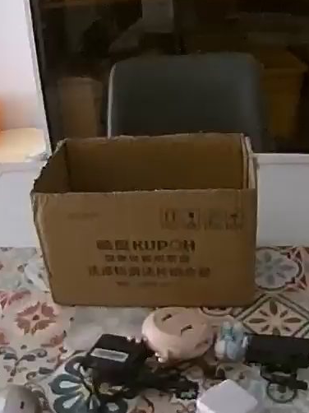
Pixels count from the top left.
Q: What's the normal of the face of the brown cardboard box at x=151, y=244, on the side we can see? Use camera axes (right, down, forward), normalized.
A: x=-0.10, y=0.52, z=-0.85
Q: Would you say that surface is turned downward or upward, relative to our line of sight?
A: Down
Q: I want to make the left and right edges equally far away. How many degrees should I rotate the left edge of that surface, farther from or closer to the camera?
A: Turn it 8° closer to the camera
